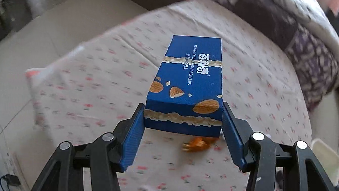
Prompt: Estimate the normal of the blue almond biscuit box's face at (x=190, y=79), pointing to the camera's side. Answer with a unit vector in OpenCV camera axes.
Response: (-0.08, -0.63, -0.78)

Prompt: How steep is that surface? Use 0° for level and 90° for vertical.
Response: 16 degrees

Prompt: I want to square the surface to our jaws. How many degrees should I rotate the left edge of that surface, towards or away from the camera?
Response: turn it 2 degrees towards the camera

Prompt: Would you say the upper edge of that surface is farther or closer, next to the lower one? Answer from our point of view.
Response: farther

